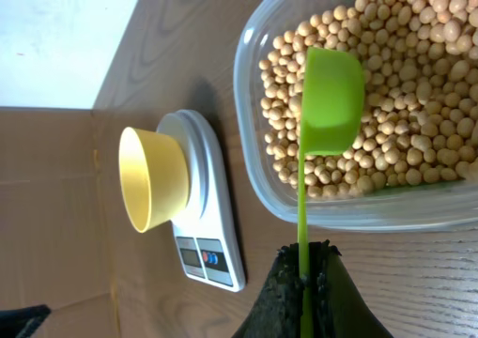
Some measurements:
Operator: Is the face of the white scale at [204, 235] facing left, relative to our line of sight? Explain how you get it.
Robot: Normal (right, down, forward): x=-0.83, y=0.21, z=-0.52
Result: Yes
